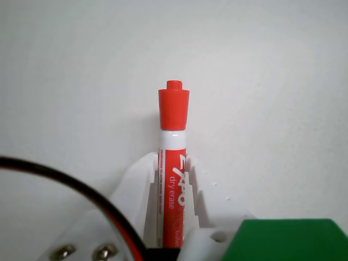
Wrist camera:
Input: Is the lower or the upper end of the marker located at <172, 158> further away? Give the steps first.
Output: Ends: upper <173, 80>; lower <171, 247>
Axis, lower to upper (right, down, forward): x=0.01, y=-1.00, z=-0.09
Result: lower
